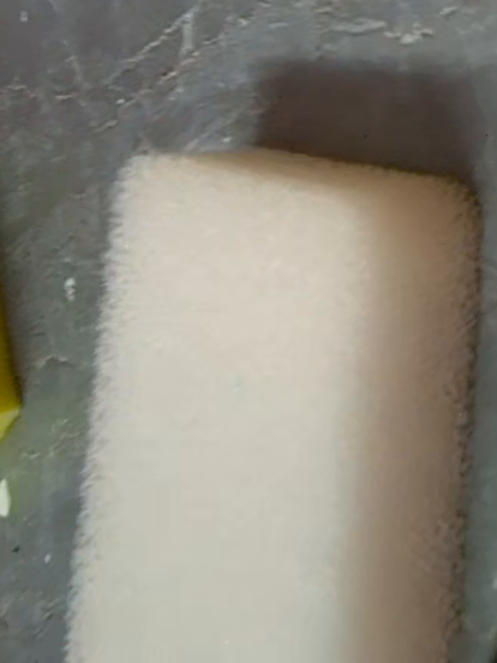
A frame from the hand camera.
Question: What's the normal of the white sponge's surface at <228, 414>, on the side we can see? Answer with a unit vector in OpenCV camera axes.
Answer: [-0.83, 0.15, -0.54]

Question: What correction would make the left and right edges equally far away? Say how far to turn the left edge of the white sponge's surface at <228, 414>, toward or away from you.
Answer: Turn it 58° toward me.

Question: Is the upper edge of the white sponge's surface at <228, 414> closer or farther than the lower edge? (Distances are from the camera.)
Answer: Closer.

